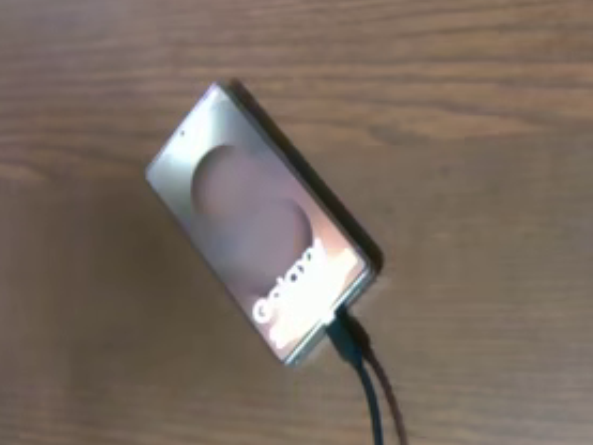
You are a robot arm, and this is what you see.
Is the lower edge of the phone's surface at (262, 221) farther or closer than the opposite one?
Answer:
closer
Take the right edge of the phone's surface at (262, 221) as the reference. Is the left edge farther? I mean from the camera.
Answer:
yes
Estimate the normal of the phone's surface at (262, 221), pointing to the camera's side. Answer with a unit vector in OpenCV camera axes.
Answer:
[-0.66, -0.24, -0.72]
